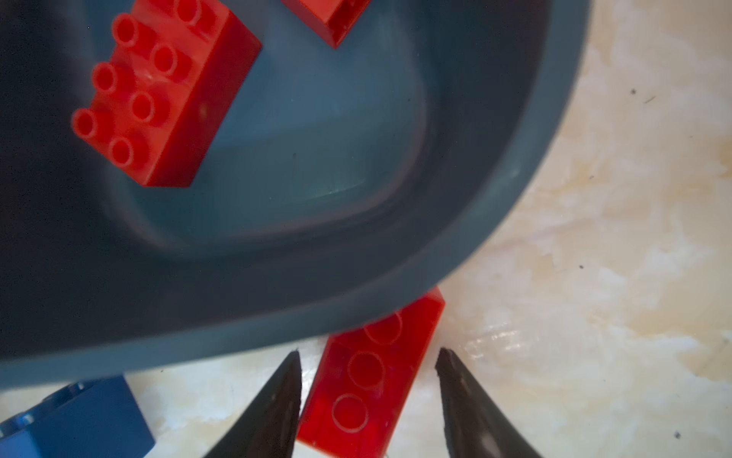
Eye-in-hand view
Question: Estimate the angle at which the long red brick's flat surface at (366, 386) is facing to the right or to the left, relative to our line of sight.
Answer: 7° to the left.

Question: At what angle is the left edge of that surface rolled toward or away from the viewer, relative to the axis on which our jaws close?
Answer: 6° away from the viewer.

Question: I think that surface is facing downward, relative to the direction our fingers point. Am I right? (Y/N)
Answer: N

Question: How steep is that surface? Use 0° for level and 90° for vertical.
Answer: 4°.

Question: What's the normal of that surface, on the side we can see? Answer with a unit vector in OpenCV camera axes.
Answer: x=-0.11, y=0.06, z=-0.99

